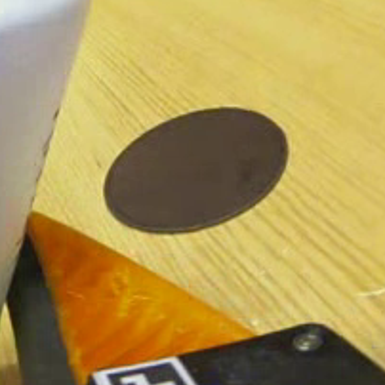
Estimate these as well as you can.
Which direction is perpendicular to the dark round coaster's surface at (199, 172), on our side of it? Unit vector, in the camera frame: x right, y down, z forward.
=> (-0.20, -0.62, -0.76)
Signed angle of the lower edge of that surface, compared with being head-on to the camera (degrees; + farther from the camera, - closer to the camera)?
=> -41
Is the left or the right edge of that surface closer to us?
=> The right edge.
